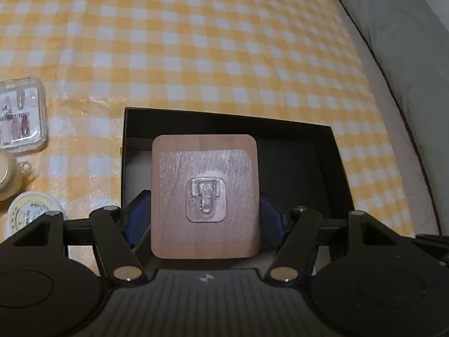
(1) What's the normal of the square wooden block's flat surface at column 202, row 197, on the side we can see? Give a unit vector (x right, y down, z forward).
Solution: [0.10, -0.12, -0.99]
